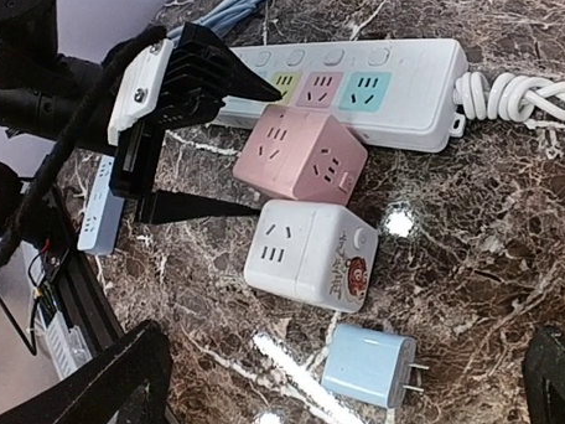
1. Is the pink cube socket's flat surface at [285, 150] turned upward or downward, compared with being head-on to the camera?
Up
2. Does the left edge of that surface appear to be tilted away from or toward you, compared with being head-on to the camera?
Away
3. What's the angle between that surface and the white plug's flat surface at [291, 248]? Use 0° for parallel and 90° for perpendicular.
2 degrees
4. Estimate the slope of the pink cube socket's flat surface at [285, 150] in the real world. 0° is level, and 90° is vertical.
2 degrees
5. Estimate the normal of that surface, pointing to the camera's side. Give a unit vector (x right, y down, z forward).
[-0.56, -0.34, -0.76]
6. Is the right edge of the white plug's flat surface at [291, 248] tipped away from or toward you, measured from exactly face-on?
Toward
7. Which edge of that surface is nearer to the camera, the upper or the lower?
Lower
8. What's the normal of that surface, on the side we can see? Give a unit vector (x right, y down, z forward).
[-0.58, -0.35, -0.73]
